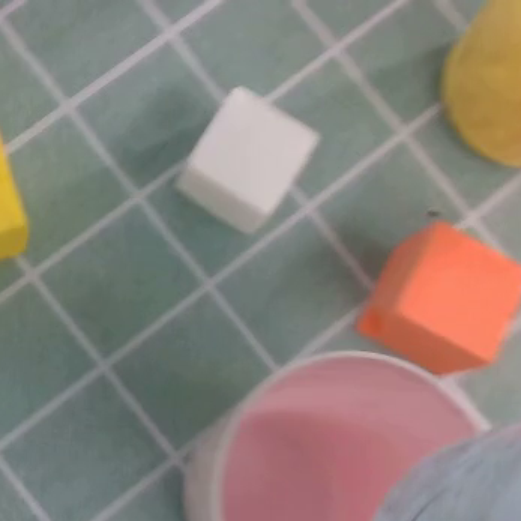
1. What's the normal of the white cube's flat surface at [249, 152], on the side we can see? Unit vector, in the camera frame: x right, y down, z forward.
(0.19, -0.18, -0.96)
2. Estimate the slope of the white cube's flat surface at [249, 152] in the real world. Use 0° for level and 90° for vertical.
8 degrees.
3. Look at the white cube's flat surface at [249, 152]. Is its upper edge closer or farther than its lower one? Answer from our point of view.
Farther.
